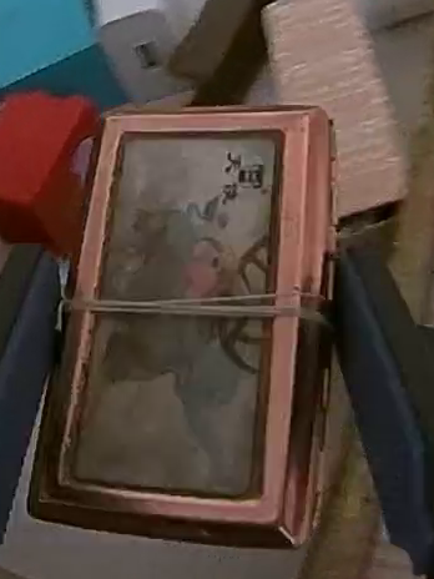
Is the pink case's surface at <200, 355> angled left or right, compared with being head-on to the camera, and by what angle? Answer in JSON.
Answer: {"direction": "left", "degrees": 6}
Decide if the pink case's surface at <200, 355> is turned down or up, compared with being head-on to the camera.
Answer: Up.
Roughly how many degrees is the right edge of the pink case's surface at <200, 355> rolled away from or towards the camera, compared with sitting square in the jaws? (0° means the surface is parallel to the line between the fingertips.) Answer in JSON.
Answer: {"direction": "towards", "degrees": 7}
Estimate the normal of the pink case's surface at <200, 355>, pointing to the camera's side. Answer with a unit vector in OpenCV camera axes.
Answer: (-0.09, -0.35, -0.93)
